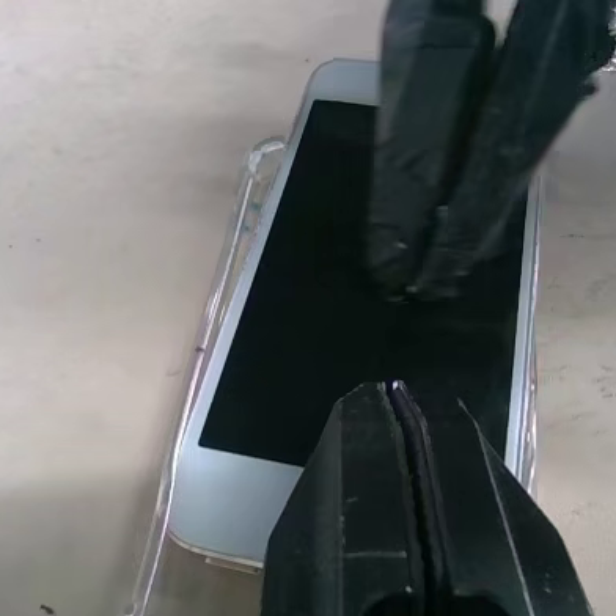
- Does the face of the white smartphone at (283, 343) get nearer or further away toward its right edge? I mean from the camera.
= nearer
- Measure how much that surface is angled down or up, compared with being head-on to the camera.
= up by 38 deg
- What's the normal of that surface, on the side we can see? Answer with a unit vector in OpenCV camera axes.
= x=-0.10, y=-0.65, z=-0.75
